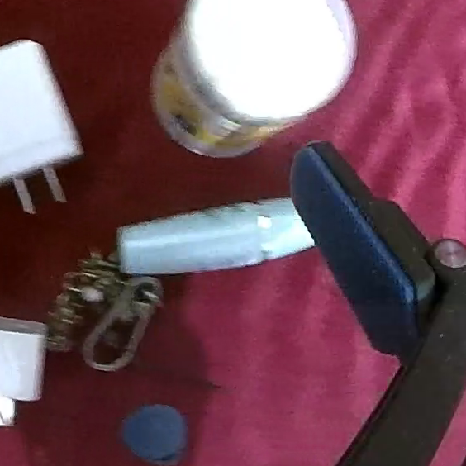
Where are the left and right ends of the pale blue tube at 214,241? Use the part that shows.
116,256 and 311,220

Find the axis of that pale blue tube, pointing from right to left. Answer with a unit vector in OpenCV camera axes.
x=-0.97, y=0.17, z=-0.19

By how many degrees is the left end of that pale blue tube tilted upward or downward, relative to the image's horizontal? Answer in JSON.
{"direction": "down", "degrees": 10}

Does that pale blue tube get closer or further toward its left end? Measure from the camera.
closer

